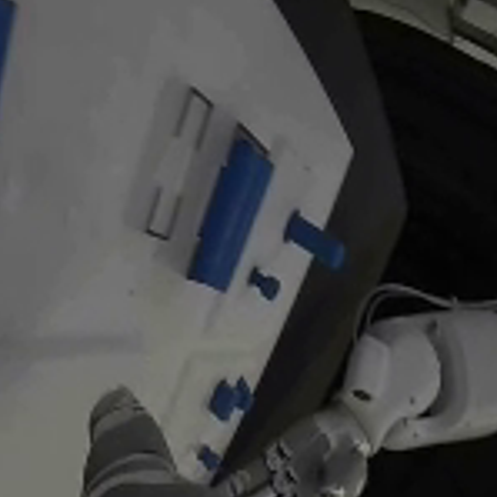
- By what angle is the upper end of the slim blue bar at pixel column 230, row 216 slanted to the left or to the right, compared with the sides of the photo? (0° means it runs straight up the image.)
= 20 deg to the right
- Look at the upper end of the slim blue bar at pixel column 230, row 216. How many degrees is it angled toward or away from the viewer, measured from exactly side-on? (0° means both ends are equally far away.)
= 0 deg
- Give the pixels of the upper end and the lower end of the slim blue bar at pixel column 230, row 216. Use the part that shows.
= column 256, row 144 and column 205, row 286
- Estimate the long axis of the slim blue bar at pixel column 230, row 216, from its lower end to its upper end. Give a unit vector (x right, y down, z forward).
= x=0.43, y=-0.90, z=-0.04
